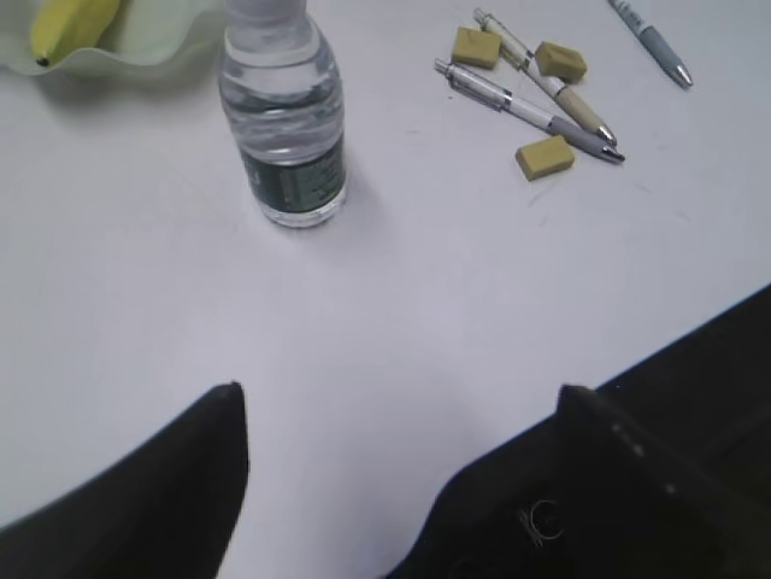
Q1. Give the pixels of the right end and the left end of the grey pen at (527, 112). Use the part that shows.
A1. (624, 160) and (433, 65)

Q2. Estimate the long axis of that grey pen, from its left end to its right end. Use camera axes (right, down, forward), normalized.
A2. [0.85, 0.50, -0.16]

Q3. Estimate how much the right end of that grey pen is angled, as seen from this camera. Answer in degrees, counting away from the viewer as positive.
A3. -6

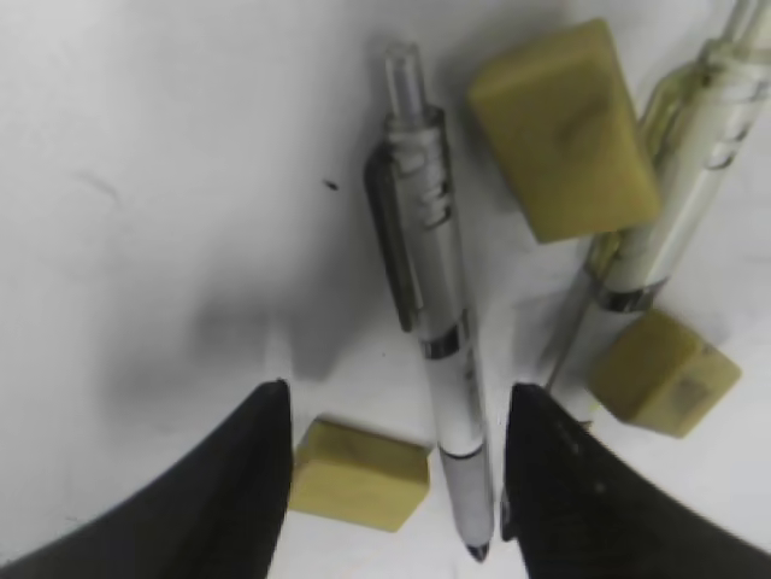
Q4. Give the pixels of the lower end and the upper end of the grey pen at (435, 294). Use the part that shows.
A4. (482, 560) and (392, 44)

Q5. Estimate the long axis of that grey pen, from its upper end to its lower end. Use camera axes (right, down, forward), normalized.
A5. [0.18, 0.79, 0.58]

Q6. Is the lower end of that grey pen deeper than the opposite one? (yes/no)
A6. Yes

